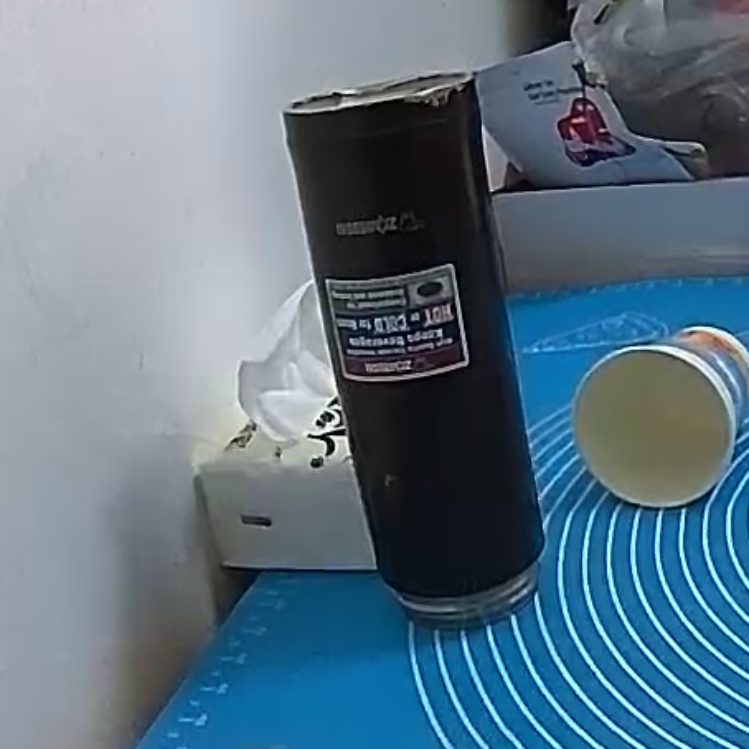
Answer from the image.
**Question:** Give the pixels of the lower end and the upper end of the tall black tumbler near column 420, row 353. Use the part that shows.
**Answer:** column 481, row 620 and column 369, row 86

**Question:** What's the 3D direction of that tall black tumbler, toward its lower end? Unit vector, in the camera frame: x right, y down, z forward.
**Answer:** [0.22, 0.92, 0.33]

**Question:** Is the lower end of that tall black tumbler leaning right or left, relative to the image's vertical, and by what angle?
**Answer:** Right by 12 degrees

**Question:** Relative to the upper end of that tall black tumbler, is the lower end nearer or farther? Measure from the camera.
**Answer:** Farther

